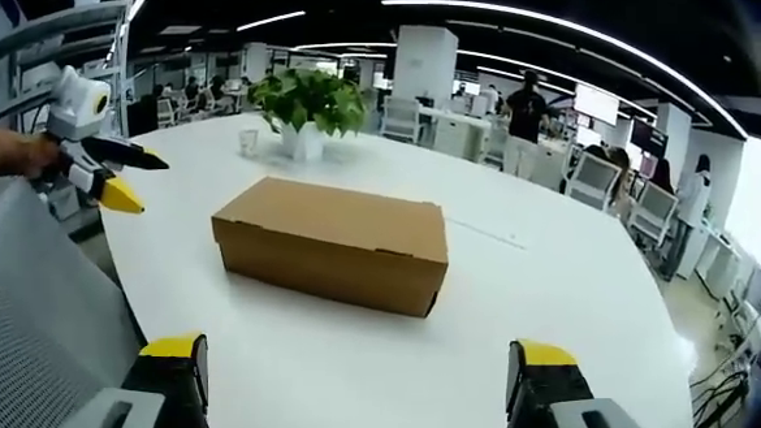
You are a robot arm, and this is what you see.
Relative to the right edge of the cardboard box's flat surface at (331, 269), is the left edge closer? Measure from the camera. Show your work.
Normal (right, down, forward): (-0.14, 0.46, -0.88)
Result: No
